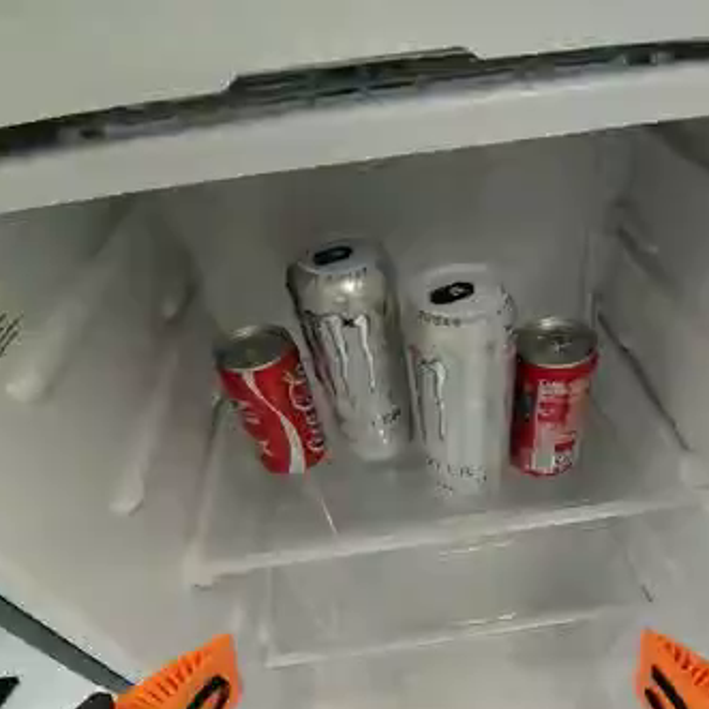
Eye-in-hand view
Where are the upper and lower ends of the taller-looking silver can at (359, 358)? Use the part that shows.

(333, 241) and (381, 460)

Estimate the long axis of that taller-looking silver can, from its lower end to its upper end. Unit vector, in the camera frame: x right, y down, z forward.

[-0.18, -0.85, -0.50]

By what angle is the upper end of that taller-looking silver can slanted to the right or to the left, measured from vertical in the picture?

12 degrees left.

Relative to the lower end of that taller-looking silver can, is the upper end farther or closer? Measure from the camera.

Closer.

